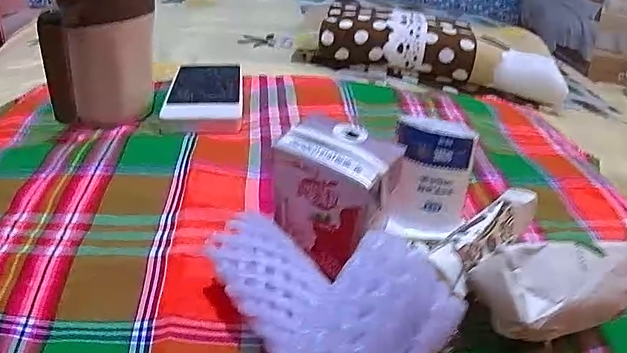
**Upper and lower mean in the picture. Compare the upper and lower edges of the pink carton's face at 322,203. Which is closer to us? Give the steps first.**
Normal (right, down, forward): x=-0.52, y=0.50, z=-0.69
Result: upper

